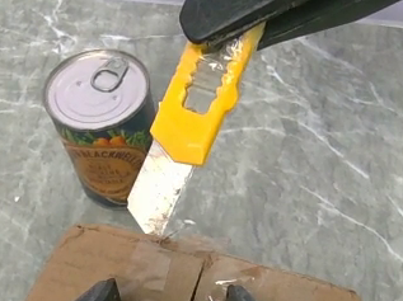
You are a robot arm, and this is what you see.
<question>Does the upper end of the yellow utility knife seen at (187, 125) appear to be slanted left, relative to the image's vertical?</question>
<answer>no</answer>
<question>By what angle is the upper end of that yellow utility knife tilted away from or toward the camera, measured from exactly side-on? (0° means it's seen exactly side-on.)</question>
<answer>6 degrees away from the camera</answer>
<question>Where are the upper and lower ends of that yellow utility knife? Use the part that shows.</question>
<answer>(243, 14) and (136, 227)</answer>
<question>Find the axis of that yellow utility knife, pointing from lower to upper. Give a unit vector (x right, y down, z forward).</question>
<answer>(0.45, -0.89, 0.07)</answer>
